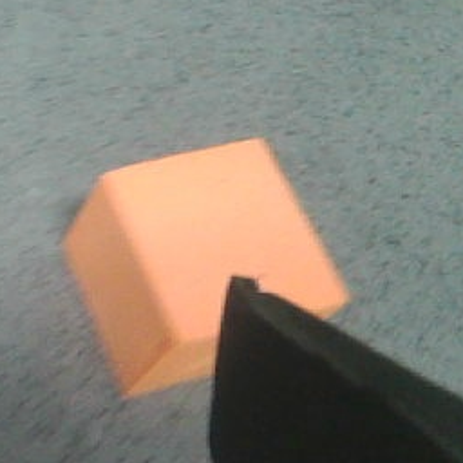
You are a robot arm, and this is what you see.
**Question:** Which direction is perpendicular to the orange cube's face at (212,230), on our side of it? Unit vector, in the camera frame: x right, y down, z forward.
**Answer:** [0.36, -0.45, -0.82]

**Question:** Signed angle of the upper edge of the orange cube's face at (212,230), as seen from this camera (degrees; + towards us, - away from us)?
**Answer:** -28

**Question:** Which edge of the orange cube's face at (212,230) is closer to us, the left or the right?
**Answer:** the left edge

